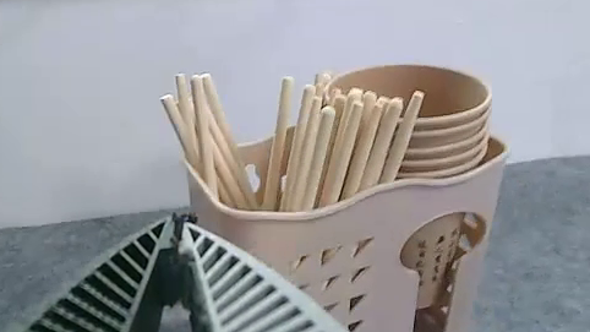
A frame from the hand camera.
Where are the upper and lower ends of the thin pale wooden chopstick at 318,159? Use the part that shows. 330,106 and 306,211
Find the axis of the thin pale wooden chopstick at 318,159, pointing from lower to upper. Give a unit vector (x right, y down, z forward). x=0.21, y=-0.93, z=-0.32
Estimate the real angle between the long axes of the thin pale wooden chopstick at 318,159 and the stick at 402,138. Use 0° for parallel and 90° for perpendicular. 6 degrees
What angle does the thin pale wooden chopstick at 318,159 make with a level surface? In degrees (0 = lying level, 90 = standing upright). 76 degrees
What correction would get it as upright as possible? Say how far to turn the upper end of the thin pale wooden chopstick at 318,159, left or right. turn it left by 11 degrees
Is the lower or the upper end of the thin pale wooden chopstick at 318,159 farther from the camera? lower
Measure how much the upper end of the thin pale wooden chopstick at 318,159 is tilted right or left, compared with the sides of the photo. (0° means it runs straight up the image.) right by 13 degrees
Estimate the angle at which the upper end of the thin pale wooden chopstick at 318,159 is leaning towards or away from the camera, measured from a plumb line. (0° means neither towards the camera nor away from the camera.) away by 8 degrees
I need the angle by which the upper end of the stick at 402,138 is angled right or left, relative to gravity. right by 13 degrees
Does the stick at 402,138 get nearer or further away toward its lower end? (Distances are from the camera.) further away
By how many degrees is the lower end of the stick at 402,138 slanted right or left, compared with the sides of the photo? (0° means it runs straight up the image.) left by 20 degrees
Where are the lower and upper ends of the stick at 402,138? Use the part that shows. 385,184 and 419,91
